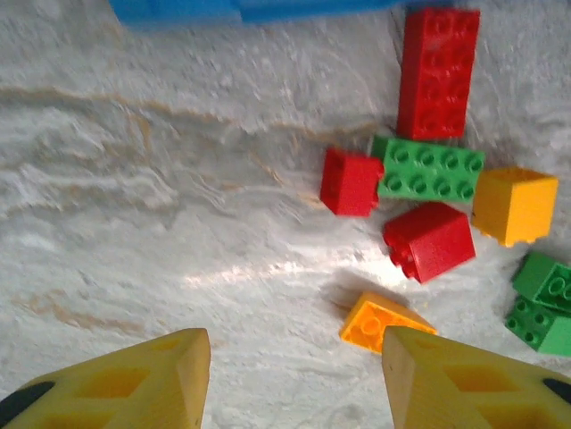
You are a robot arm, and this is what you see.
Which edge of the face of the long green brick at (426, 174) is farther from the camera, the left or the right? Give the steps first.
Normal (right, down, forward): [0.19, 0.31, -0.93]
Result: Right.
